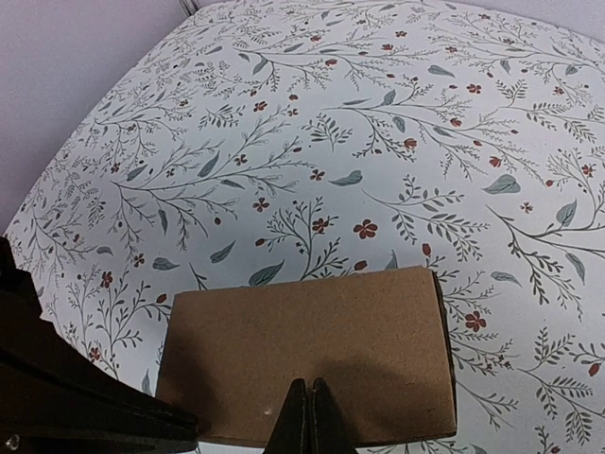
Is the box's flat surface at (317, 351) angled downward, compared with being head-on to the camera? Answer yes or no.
no
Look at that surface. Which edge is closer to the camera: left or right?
right
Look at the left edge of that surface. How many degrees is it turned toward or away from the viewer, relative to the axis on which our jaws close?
away by 13°
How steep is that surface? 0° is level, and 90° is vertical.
10°
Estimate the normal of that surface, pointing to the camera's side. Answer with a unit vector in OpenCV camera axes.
[-0.25, -0.61, -0.75]
